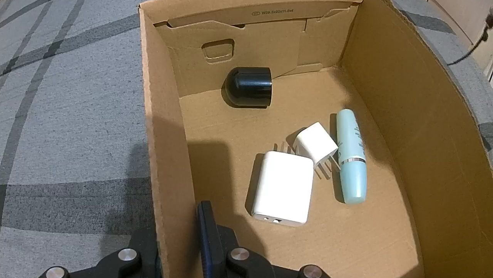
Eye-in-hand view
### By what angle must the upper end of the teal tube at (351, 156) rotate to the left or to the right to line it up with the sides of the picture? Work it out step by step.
Ends: upper (343, 109); lower (355, 203)
Result: Turn it 7° right

